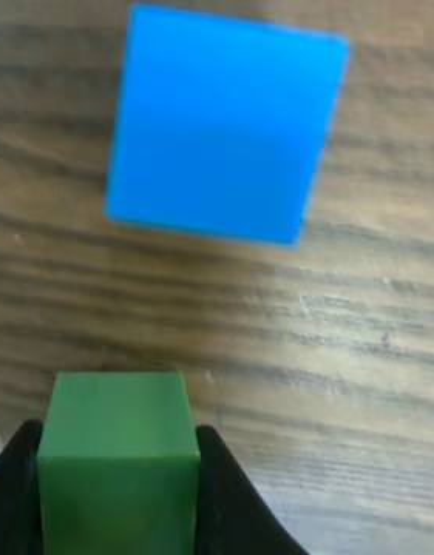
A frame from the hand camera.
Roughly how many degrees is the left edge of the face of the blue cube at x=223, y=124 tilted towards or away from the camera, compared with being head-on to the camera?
towards by 7 degrees
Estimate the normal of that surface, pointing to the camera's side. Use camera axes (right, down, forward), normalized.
[0.11, 0.32, -0.94]
